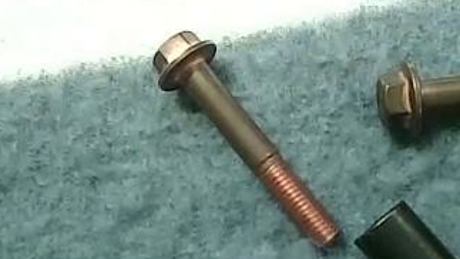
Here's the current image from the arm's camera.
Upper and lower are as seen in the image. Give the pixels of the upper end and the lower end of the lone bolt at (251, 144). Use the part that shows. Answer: (166, 41) and (334, 245)
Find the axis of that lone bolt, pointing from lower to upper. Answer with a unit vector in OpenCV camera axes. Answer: [-0.62, -0.75, 0.22]
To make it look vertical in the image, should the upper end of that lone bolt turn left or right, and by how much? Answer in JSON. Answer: {"turn": "right", "degrees": 39}
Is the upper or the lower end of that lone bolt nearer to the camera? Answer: Lower
